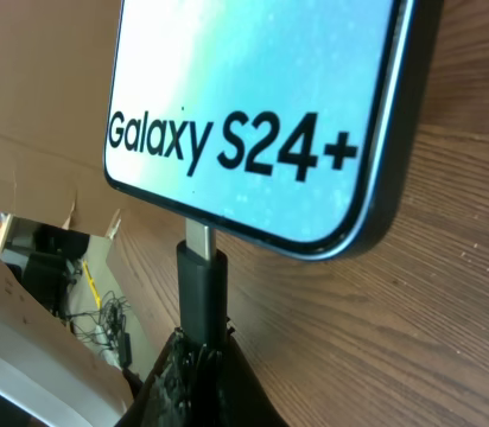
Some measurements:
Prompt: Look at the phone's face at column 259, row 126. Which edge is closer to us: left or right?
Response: right

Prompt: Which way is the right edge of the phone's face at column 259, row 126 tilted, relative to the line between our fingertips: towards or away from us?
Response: towards

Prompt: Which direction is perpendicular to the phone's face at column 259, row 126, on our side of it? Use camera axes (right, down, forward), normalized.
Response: (-0.68, -0.06, -0.73)

